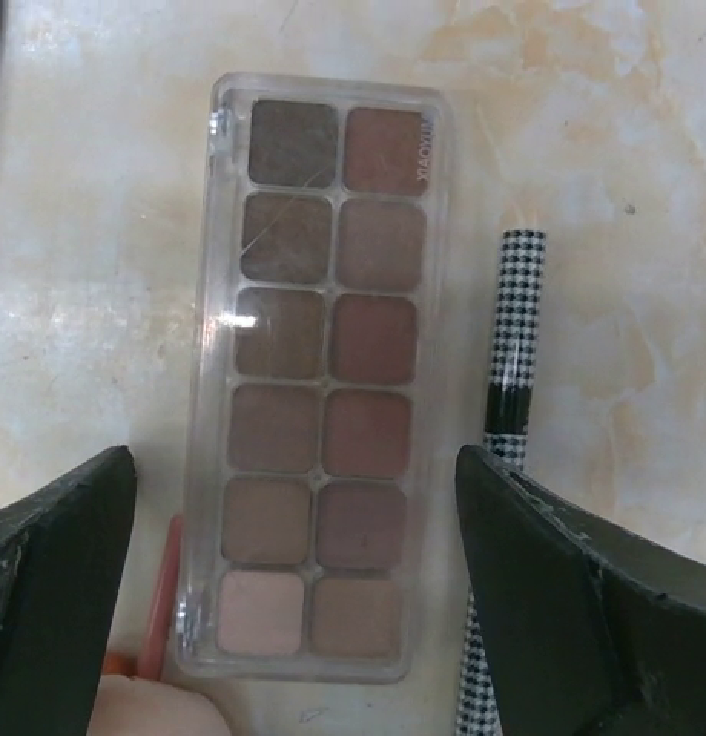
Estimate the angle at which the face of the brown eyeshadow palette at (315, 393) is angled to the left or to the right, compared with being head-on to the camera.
Right by 1 deg.
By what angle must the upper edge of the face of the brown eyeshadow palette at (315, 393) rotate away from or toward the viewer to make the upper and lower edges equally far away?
Turn it away from the viewer by 4 deg.
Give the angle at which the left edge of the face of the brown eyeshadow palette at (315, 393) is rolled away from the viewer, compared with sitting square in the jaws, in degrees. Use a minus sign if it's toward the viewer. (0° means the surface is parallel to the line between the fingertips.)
0
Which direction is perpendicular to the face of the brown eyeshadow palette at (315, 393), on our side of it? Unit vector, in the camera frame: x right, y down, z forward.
(0.07, 0.03, -1.00)
